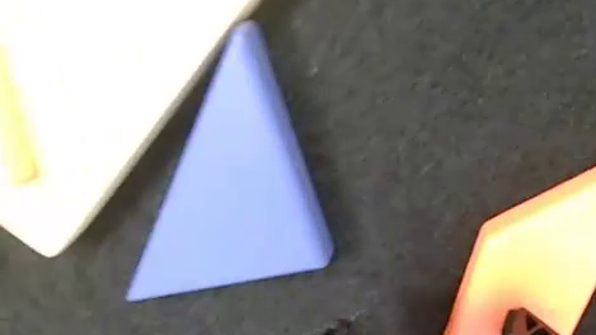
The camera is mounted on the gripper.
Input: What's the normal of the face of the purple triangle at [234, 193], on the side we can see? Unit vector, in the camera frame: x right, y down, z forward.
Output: [-0.26, 0.31, -0.91]
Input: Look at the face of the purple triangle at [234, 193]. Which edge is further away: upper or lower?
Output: the lower edge
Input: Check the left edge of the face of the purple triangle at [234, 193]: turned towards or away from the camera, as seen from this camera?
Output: away from the camera
